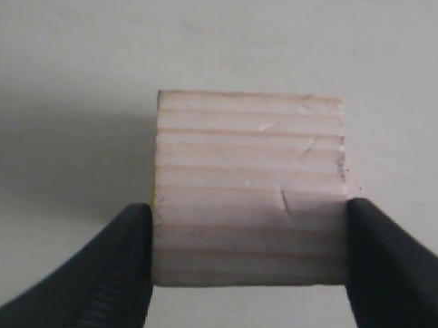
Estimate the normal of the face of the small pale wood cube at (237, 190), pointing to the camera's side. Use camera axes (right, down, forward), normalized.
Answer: (-0.05, -0.15, -0.99)
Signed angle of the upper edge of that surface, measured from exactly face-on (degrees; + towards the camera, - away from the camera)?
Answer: -5
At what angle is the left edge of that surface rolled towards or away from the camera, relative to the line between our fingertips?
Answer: Away from the camera by 1°.
